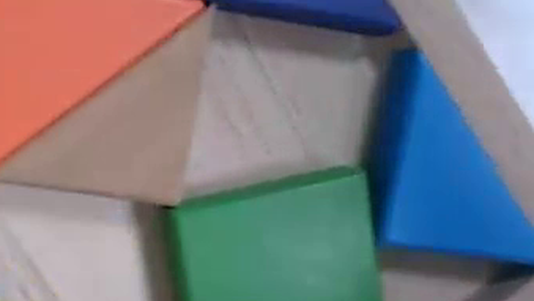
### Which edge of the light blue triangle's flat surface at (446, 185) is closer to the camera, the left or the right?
Left.

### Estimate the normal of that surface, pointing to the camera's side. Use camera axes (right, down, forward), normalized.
[0.43, -0.03, -0.90]

